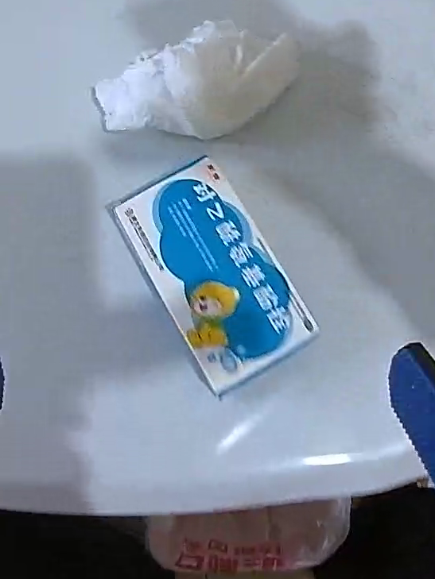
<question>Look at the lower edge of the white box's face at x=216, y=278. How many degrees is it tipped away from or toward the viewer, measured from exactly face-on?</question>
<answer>Toward by 11 degrees.</answer>
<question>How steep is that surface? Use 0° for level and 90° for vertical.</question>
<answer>1 degree.</answer>
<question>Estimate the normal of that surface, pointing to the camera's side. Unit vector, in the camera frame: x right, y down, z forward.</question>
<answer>x=0.06, y=-0.18, z=-0.98</answer>
